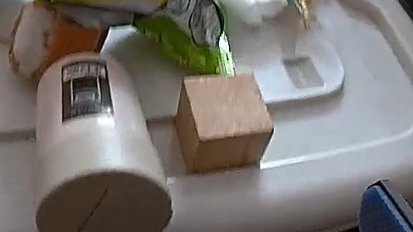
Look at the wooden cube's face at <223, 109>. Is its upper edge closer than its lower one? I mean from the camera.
no
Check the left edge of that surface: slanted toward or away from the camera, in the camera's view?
toward
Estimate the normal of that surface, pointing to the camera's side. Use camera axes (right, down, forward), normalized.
(0.17, -0.57, -0.80)
